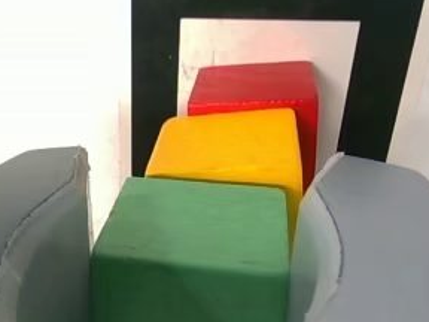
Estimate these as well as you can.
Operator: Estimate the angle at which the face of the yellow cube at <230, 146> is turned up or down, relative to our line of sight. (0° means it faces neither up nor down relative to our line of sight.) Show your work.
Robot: Normal (right, down, forward): (-0.05, -0.89, -0.45)
Result: 65 deg up.
